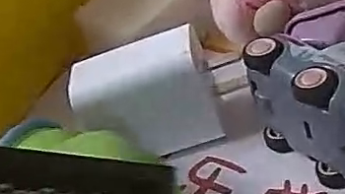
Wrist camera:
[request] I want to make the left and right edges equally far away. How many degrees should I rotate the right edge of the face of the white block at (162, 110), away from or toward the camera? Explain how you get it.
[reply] Normal (right, down, forward): x=-0.02, y=0.60, z=-0.80
Result: Turn it away from the camera by 2°
